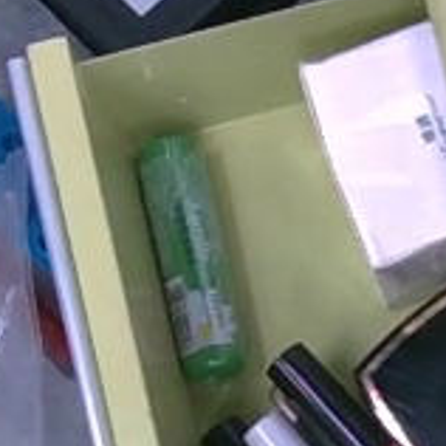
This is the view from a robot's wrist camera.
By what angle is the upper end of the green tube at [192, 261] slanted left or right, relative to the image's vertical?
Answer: Left by 12°
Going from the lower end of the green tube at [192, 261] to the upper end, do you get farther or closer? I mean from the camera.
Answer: Farther
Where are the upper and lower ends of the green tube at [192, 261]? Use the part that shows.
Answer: [165, 137] and [218, 380]
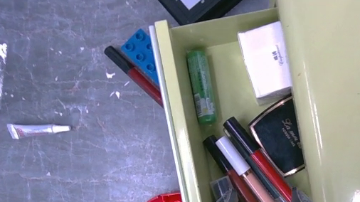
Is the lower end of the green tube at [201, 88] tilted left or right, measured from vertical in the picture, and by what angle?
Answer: Right by 9°
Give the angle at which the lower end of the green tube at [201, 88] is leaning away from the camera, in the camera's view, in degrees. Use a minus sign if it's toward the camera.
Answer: -14
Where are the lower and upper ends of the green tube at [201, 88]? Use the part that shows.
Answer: [207, 124] and [195, 50]
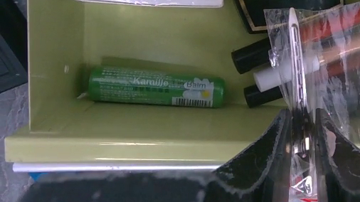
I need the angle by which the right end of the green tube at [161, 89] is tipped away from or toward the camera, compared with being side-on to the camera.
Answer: Toward by 7°
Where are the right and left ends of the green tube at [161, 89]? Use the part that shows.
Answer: [223, 94] and [88, 82]
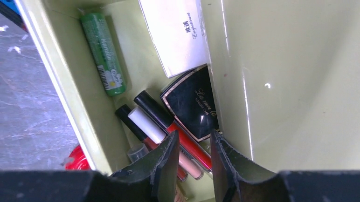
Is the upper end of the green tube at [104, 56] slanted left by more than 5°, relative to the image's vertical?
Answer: Yes
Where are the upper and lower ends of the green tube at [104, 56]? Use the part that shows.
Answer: [90, 13] and [116, 94]
